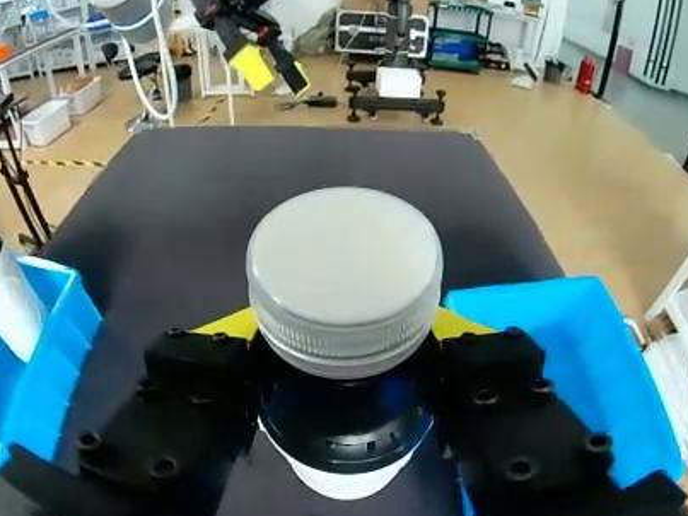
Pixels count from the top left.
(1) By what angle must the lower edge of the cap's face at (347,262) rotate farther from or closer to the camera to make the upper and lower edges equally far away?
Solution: turn it farther from the camera by 34 degrees
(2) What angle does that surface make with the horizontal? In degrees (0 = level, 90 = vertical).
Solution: 9 degrees
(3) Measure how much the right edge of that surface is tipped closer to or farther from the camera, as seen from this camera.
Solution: 0 degrees
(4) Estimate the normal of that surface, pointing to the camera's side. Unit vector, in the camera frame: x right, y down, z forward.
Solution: (-0.01, -0.57, -0.82)
